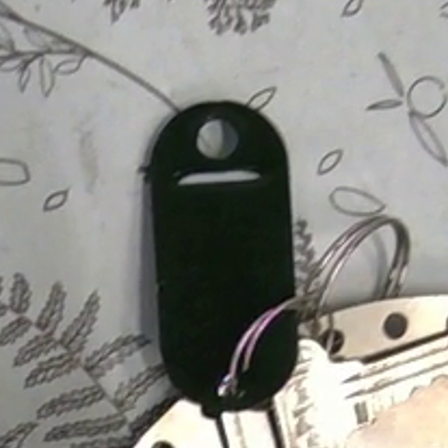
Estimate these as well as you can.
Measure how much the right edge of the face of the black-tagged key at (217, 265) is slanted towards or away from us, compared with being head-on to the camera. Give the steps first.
Normal (right, down, forward): [0.12, -0.18, -0.98]
Result: 6° away.
